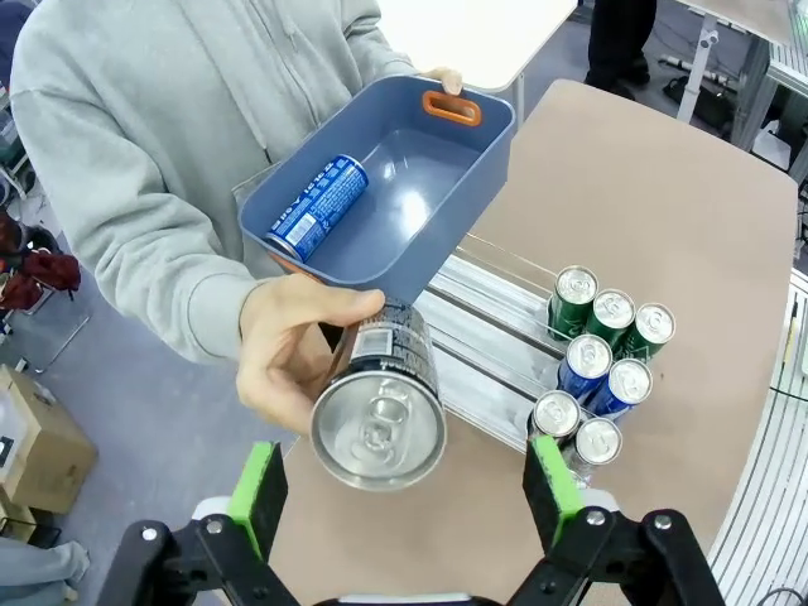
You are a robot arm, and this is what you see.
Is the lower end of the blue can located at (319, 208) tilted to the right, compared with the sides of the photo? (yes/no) no
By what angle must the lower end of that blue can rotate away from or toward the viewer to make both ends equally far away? turn it away from the viewer by 22 deg
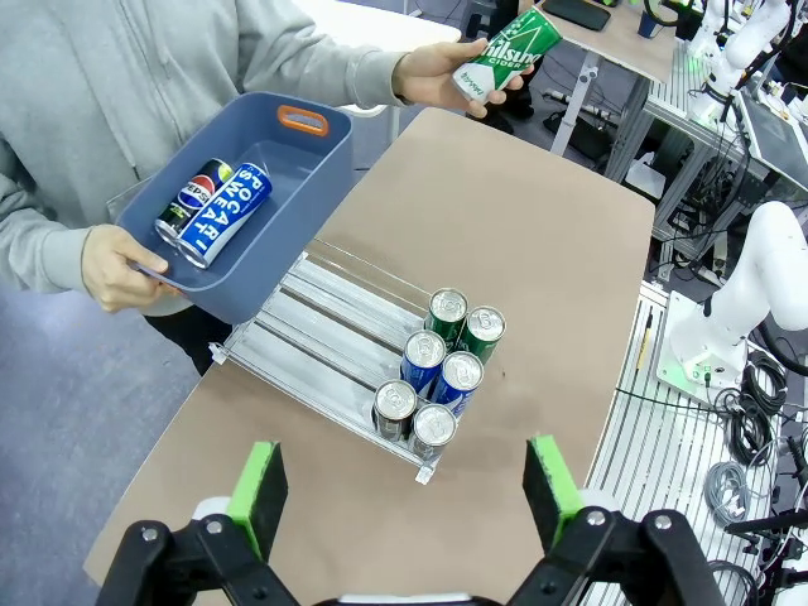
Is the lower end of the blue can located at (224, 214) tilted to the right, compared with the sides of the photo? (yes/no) no
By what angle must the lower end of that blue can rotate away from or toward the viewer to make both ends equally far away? turn it away from the viewer by 21 deg
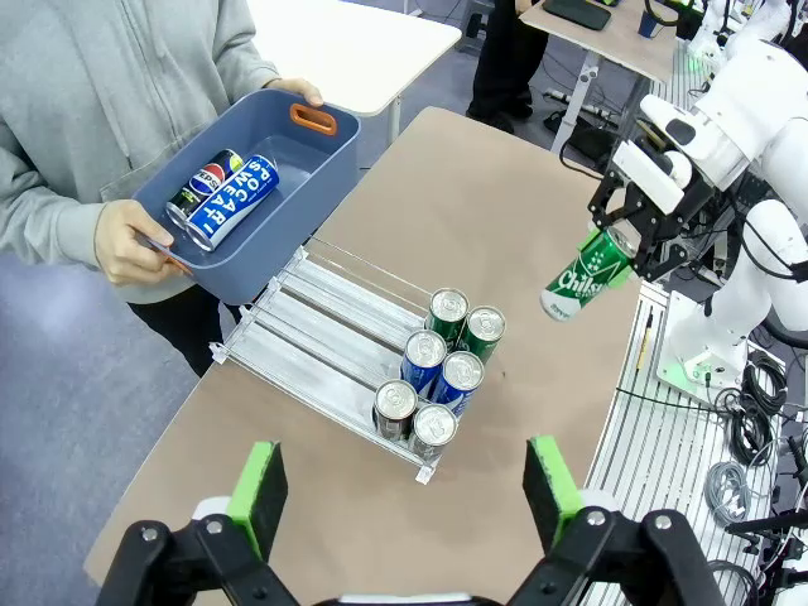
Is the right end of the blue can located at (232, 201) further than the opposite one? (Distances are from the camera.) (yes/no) yes
